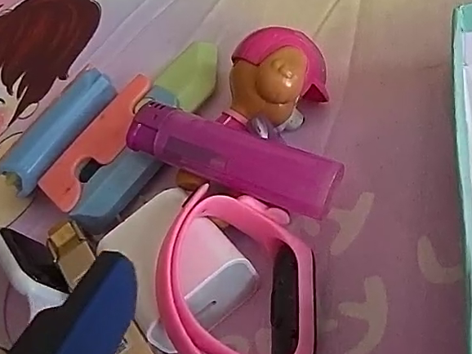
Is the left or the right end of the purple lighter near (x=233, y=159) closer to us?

right

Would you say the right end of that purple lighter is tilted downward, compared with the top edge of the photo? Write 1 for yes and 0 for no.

1

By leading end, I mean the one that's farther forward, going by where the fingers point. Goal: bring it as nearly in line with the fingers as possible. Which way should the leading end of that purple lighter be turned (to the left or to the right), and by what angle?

turn it right by 65°

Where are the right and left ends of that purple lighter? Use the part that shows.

(x=335, y=197) and (x=131, y=119)

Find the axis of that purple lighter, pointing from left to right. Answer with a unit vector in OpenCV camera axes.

(0.83, 0.33, -0.45)

